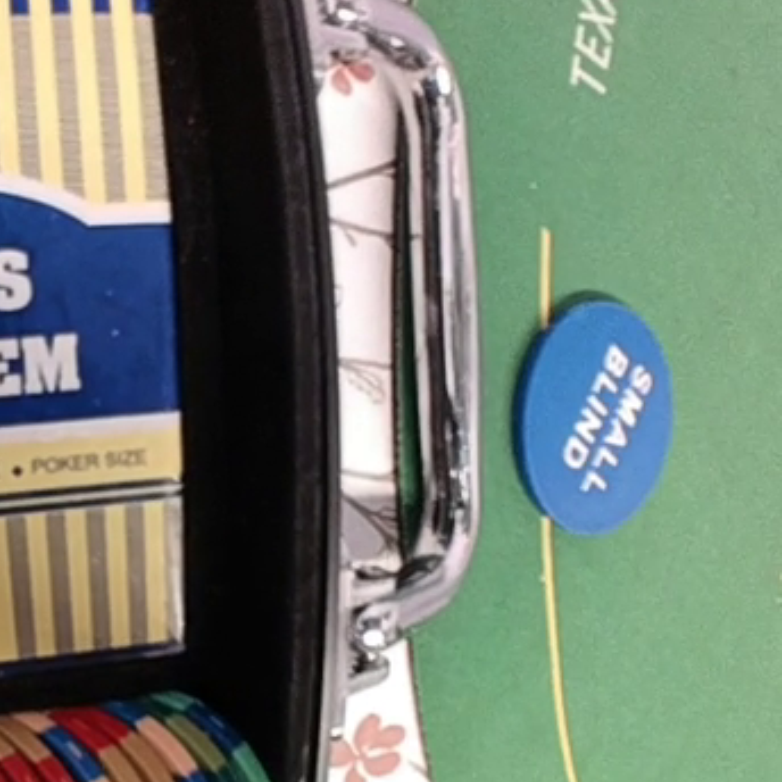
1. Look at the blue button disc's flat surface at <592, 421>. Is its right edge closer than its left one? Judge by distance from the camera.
no
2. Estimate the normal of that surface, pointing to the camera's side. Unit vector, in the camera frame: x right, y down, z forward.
(0.52, 0.05, -0.85)
